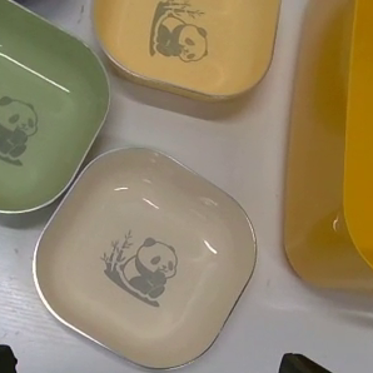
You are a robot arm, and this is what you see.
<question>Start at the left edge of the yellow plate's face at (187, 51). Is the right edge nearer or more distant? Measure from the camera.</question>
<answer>More distant.</answer>
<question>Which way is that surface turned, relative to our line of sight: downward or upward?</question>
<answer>Up.</answer>
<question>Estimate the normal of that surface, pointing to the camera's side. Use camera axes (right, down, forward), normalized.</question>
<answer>[0.25, -0.30, -0.92]</answer>
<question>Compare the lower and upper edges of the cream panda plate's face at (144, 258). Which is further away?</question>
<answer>Upper.</answer>
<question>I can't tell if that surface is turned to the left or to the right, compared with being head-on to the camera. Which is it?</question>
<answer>Right.</answer>
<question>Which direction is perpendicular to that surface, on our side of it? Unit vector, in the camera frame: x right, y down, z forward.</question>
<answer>[0.24, -0.31, -0.92]</answer>
